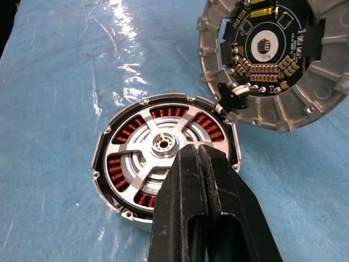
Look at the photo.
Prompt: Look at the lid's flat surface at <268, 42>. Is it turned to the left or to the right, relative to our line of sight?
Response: left

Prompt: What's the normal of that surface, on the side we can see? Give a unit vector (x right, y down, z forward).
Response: x=-0.83, y=0.18, z=-0.53

